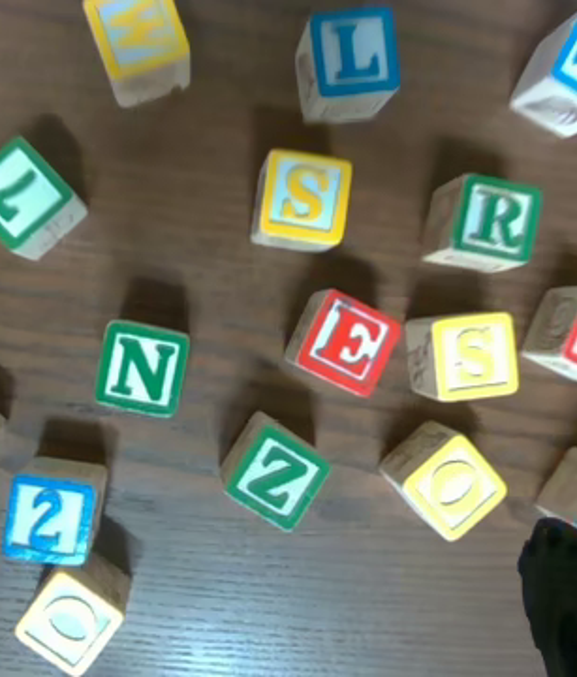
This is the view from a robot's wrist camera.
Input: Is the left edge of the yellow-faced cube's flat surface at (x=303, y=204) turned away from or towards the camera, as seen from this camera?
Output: towards
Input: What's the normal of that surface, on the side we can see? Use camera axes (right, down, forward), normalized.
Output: (0.15, 0.03, -0.99)
